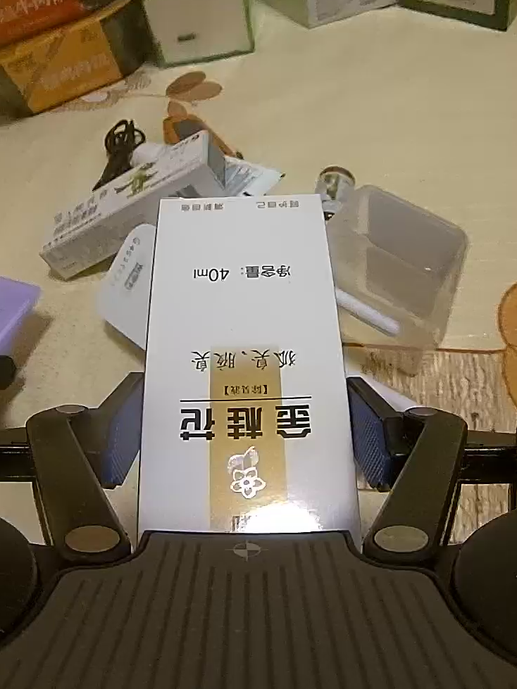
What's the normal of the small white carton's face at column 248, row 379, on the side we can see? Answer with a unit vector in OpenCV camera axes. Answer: [0.00, -0.45, -0.89]
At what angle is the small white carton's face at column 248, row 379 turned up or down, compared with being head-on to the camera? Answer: up by 23 deg
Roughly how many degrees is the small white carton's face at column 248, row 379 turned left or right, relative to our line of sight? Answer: left by 1 deg
